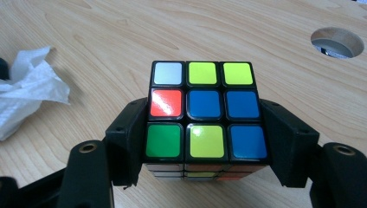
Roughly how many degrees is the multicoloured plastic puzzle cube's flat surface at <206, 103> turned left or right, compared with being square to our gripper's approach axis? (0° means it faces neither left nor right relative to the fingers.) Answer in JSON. {"direction": "left", "degrees": 1}
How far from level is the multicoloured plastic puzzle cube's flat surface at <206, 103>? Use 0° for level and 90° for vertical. 7 degrees
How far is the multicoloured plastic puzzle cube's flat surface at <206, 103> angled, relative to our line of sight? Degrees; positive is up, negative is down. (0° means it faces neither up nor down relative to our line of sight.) 27
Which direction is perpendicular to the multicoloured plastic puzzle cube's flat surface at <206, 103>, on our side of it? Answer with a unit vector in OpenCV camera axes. [-0.01, -0.45, -0.89]
